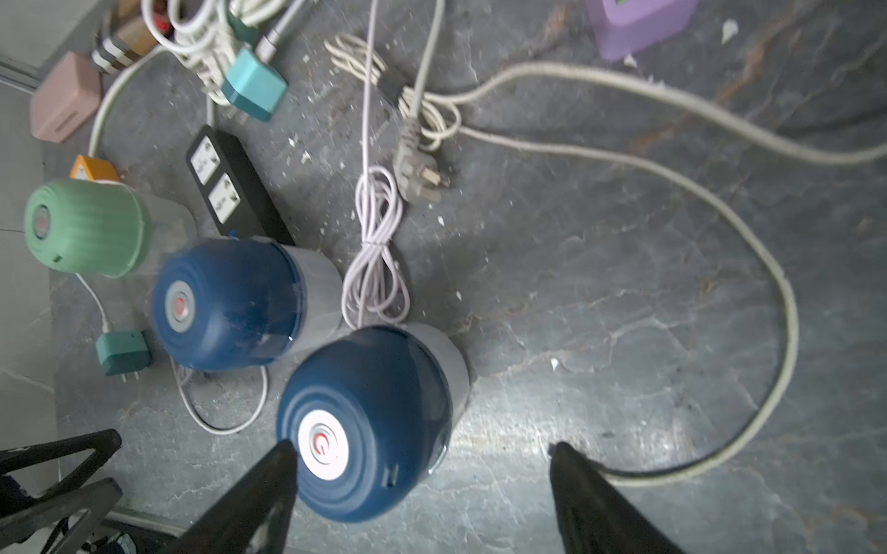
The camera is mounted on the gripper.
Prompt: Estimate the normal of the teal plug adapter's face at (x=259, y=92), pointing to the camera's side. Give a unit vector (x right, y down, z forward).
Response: x=0.54, y=0.80, z=-0.28

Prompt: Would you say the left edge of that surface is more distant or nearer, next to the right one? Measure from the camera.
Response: Nearer.

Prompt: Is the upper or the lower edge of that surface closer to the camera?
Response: Upper.

